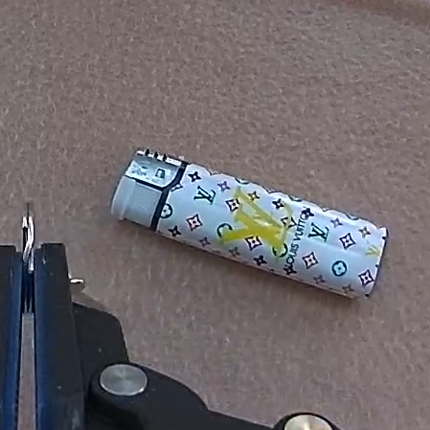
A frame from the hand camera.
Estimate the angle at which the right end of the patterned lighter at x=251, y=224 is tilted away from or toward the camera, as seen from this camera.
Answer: 0 degrees
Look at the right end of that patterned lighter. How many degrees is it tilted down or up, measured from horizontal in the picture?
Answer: 20 degrees down
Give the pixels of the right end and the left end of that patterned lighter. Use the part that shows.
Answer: x=380, y=272 and x=120, y=175
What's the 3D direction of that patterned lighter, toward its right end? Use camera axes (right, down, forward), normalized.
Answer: [0.93, 0.35, -0.06]
